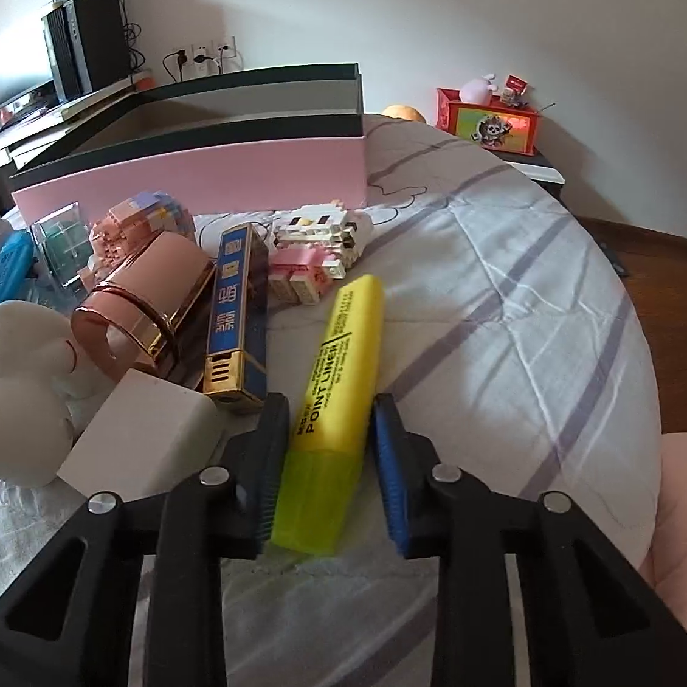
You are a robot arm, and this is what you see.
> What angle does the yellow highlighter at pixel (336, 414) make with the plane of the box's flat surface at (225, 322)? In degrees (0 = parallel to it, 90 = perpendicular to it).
11 degrees
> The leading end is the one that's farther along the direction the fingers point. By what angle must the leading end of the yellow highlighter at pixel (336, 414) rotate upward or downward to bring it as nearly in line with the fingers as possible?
turn it down by 33 degrees
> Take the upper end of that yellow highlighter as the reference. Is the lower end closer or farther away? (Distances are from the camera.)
closer
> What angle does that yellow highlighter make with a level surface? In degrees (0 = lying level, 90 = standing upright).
2 degrees
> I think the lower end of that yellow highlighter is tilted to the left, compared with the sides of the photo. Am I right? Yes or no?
yes
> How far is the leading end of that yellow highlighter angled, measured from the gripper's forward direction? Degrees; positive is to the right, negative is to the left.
14
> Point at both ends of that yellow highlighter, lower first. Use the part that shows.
(304, 552) and (364, 273)
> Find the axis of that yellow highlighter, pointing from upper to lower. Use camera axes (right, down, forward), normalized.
(-0.17, 0.78, -0.60)
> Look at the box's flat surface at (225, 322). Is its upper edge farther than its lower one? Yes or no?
yes
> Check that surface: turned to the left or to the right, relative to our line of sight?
left
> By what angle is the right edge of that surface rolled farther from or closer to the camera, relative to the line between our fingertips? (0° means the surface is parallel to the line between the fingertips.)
closer by 14 degrees
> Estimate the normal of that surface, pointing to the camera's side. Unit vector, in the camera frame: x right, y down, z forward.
(-0.19, -0.47, -0.86)
